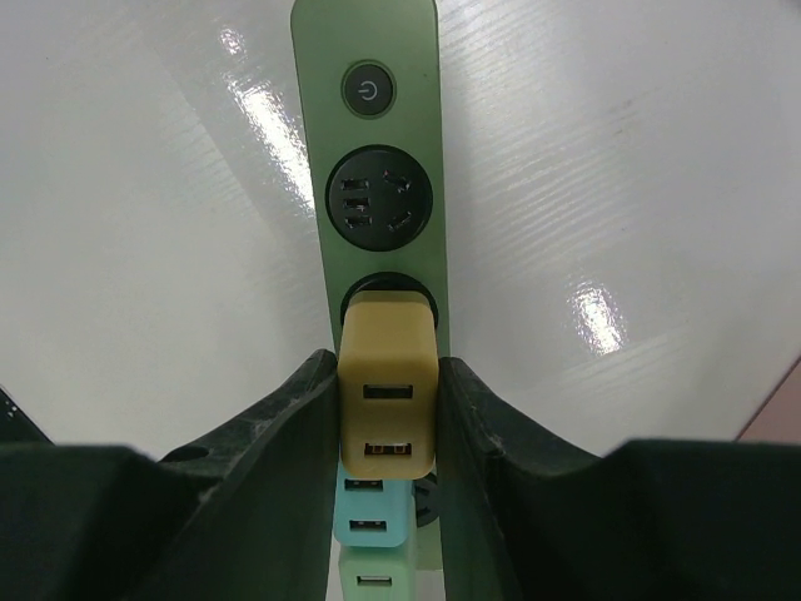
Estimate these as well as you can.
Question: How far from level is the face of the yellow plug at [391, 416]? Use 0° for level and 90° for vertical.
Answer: 7°

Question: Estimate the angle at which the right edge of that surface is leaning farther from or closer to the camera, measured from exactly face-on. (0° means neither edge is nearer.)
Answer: farther from the camera by 1°

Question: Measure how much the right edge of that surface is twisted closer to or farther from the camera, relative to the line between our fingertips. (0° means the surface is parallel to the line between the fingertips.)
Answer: farther from the camera by 2°

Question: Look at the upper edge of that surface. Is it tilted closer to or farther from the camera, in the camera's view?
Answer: closer to the camera

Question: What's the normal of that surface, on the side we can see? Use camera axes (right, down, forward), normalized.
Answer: (0.03, 0.32, -0.95)

